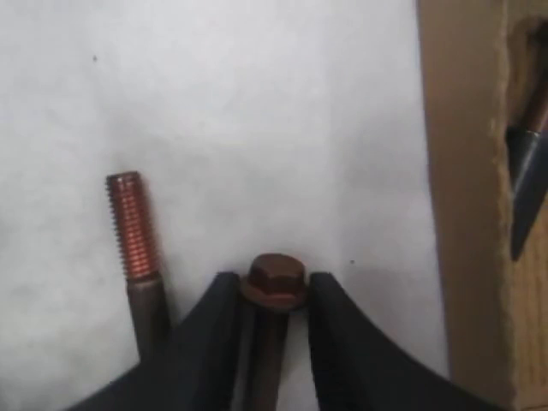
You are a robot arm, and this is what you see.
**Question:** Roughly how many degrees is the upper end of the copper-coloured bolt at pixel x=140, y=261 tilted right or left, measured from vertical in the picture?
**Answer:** 10 degrees left

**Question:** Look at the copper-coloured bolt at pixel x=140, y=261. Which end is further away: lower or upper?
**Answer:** Lower

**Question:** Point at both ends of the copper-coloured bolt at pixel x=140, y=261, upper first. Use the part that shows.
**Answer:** x=124, y=172 and x=157, y=354

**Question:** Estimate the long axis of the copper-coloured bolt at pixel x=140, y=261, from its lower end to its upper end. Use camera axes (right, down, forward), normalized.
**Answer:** (-0.14, -0.98, -0.16)

